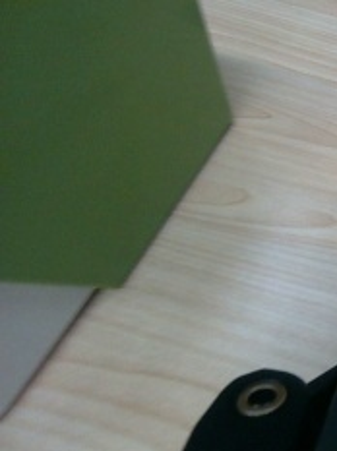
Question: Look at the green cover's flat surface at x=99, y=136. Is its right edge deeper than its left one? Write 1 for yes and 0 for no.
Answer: 1

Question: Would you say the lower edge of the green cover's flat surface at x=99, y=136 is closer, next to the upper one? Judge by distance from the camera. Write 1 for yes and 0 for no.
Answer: 0

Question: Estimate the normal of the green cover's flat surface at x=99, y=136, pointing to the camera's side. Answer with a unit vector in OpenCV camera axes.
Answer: x=0.83, y=0.22, z=-0.52

